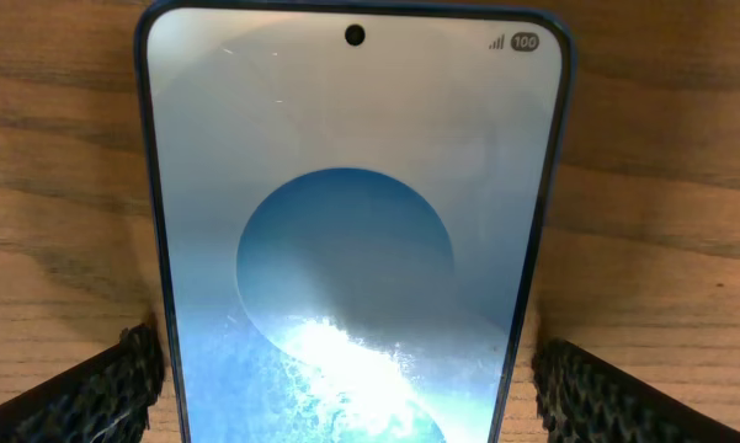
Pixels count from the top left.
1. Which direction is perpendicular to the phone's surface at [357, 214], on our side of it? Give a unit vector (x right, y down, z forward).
x=0.07, y=0.30, z=-0.95
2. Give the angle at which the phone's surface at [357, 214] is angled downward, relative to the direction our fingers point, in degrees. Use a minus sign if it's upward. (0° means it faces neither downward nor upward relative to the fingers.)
-8
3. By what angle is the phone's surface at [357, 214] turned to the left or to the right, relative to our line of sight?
2° right
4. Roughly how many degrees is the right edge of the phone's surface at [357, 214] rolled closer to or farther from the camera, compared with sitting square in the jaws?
1° farther
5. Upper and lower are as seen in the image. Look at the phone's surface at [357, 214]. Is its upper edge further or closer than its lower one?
closer
